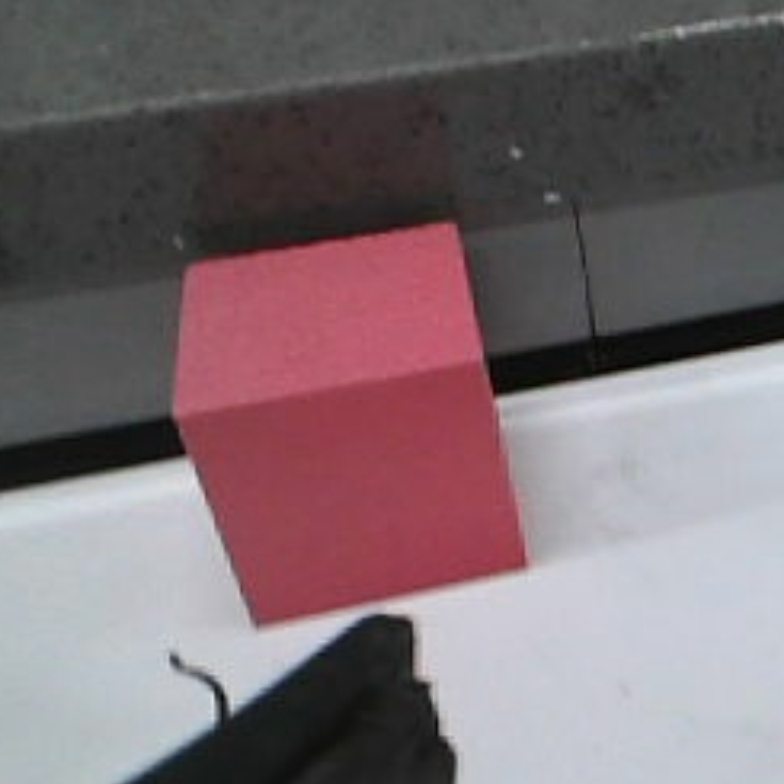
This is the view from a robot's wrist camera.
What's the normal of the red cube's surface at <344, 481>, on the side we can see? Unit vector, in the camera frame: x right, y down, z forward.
x=0.06, y=0.57, z=-0.82
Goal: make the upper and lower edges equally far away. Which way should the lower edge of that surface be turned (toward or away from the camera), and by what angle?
turn it toward the camera by 38 degrees
